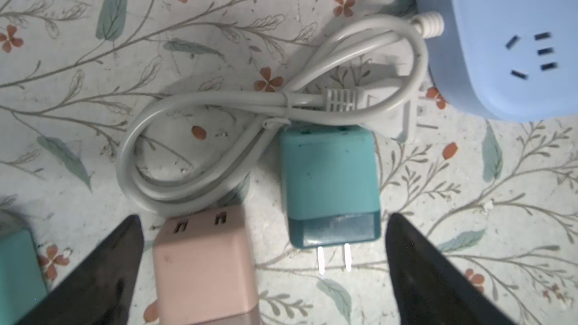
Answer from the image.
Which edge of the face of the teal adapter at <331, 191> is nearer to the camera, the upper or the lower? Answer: Upper
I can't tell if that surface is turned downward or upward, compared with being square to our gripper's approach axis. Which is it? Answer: Up
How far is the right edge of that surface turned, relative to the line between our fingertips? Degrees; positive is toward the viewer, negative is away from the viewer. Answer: -2
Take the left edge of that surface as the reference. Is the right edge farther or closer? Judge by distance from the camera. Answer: Farther
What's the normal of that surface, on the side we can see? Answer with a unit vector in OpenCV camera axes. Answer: (0.13, 0.26, -0.96)
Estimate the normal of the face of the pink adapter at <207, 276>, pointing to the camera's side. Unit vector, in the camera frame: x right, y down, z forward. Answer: (0.15, 0.25, -0.96)
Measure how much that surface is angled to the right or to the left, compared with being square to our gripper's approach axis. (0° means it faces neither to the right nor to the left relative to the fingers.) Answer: Right by 3°
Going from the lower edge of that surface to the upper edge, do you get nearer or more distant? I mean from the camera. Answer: Nearer
